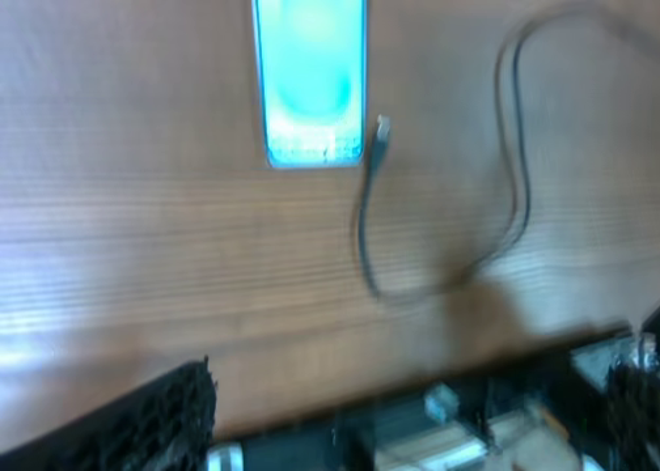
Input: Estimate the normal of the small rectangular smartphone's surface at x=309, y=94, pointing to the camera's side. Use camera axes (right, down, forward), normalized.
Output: [0.21, 0.37, -0.91]
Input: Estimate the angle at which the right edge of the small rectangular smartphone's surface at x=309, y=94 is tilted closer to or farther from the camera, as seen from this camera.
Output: farther by 10°
